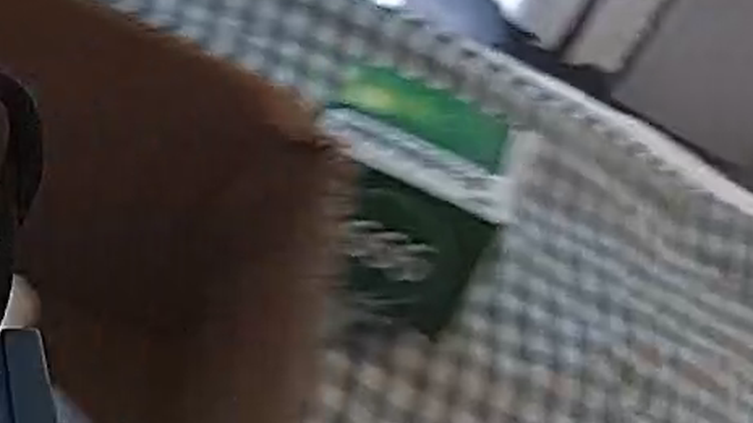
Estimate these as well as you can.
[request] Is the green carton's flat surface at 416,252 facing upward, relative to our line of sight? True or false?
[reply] False
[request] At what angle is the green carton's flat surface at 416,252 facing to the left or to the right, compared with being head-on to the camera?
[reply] Left by 15°
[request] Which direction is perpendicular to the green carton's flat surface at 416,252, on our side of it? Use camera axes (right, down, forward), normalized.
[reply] (-0.25, 0.52, -0.82)
